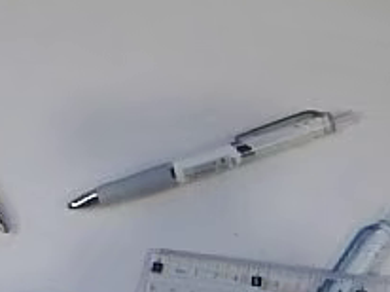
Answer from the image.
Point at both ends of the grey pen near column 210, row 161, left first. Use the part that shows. column 70, row 210 and column 353, row 110
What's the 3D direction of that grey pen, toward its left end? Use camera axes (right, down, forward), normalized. [-0.94, 0.33, -0.07]
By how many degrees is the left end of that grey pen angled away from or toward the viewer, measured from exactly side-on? Toward by 5°.
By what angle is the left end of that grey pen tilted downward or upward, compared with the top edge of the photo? Down by 19°.
